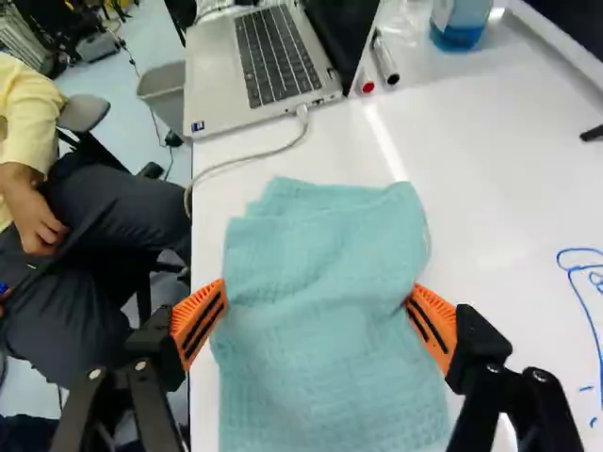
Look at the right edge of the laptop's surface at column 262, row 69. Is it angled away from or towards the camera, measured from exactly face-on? towards
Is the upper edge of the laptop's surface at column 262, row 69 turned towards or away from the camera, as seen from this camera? away
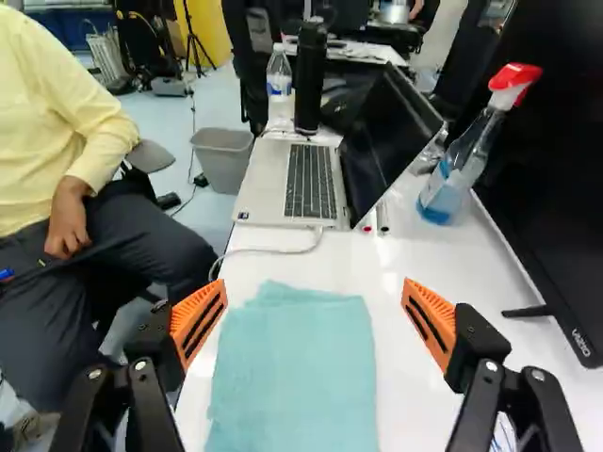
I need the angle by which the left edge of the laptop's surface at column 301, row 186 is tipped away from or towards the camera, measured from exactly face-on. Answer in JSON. {"direction": "towards", "degrees": 5}
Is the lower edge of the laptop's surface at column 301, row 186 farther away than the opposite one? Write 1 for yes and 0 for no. 0
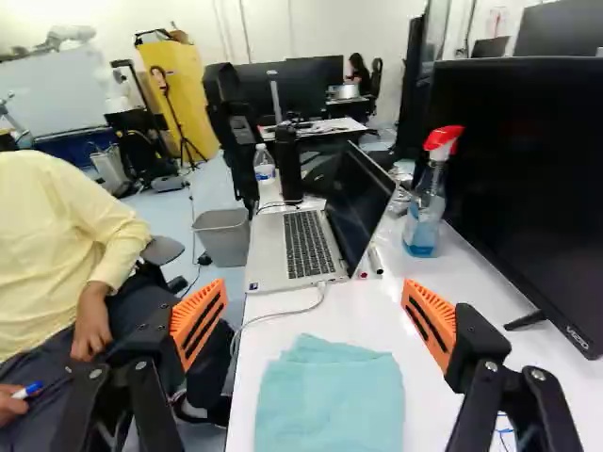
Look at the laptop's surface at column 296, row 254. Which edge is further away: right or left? left
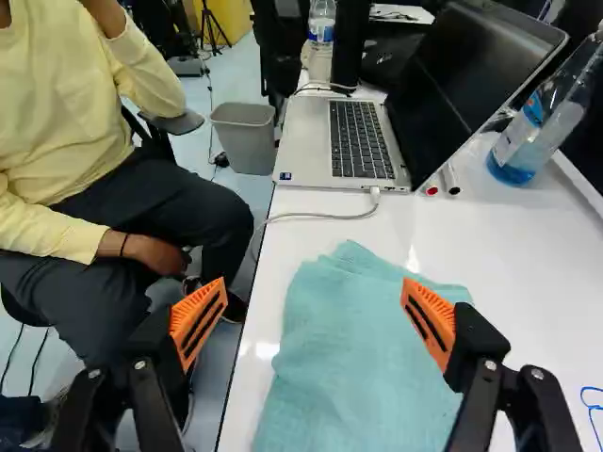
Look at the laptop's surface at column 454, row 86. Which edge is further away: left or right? left
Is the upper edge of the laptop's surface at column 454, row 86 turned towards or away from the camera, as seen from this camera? away
